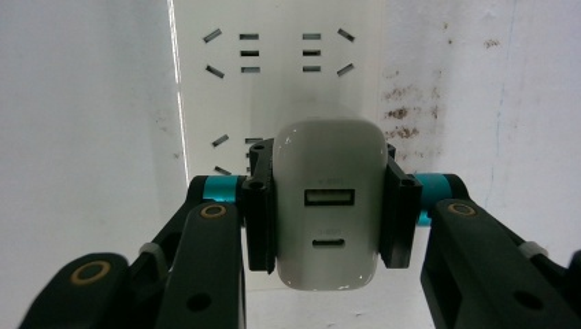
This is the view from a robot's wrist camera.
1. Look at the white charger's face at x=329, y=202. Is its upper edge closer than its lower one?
Yes.
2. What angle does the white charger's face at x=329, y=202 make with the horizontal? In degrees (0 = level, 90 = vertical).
4°.
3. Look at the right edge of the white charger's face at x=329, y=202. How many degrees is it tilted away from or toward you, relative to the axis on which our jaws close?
Away from me by 1°.
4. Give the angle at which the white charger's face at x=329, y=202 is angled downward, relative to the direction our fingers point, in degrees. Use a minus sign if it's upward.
-3
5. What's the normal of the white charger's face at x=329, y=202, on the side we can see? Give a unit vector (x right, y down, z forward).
[0.03, 0.25, -0.97]
